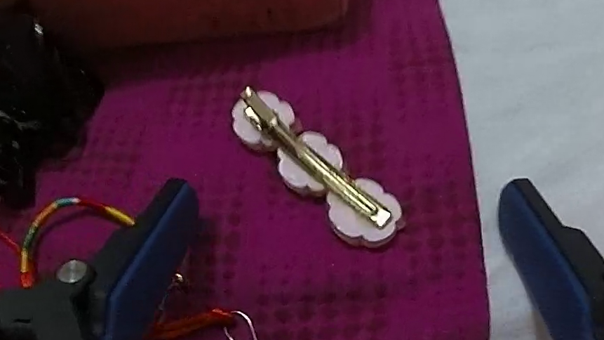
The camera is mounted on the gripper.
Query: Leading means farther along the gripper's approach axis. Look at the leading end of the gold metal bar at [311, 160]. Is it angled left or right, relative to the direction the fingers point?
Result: left
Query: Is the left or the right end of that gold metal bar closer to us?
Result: right
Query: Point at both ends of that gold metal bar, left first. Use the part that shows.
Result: [238, 95] and [387, 223]
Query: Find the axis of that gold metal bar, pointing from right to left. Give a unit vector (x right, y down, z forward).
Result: x=-0.70, y=-0.62, z=0.37
